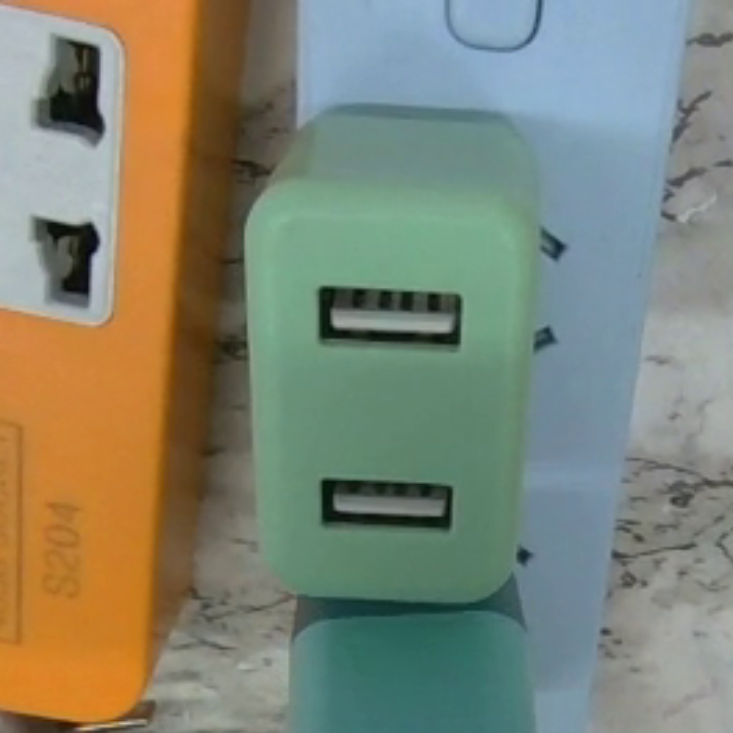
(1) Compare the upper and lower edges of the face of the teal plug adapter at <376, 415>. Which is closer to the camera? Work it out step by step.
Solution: Normal (right, down, forward): (-0.07, 0.32, -0.95)
Result: the upper edge
